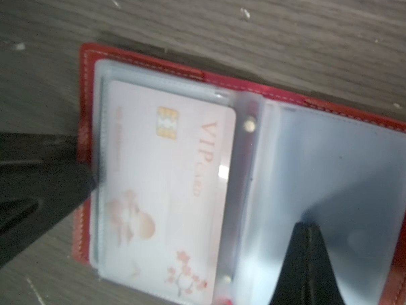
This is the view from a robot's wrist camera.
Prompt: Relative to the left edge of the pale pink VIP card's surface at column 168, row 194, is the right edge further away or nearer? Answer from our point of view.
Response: Nearer.

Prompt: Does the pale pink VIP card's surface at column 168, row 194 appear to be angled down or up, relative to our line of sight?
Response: Down.

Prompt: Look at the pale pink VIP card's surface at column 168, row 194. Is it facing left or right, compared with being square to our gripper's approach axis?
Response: Left.

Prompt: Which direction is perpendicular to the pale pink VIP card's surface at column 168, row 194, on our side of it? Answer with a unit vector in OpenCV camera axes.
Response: x=-0.52, y=0.33, z=-0.79

